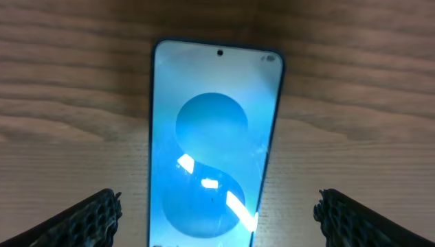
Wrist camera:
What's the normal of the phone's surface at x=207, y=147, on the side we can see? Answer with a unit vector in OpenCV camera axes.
x=0.03, y=0.27, z=-0.96

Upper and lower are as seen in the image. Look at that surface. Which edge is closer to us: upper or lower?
The upper edge

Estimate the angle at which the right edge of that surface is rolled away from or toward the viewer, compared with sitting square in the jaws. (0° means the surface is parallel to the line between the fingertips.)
1° away from the viewer

